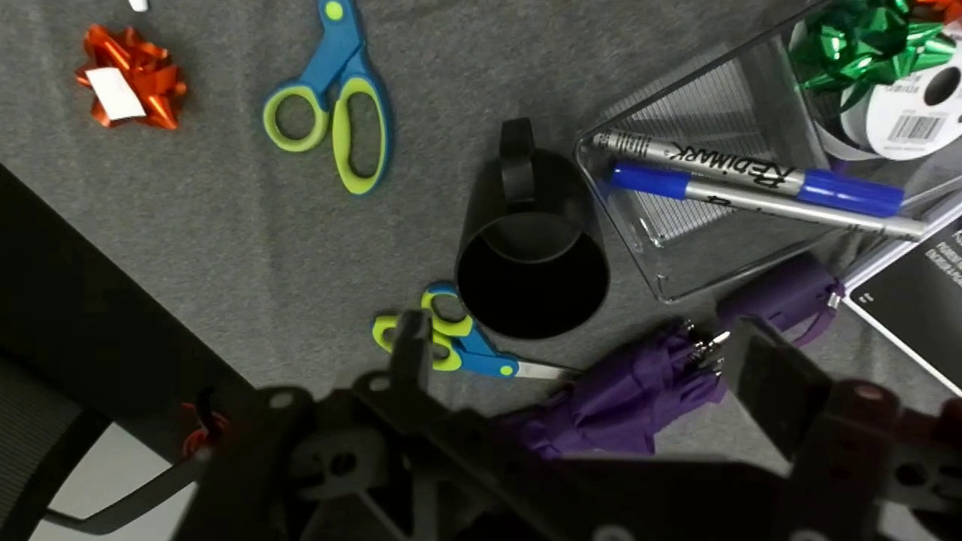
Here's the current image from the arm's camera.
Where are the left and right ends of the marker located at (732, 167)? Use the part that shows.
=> (594, 134) and (899, 208)
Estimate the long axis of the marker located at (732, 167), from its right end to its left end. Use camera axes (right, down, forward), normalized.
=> (-0.88, -0.32, 0.36)
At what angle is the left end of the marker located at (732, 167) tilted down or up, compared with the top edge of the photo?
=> 14° up
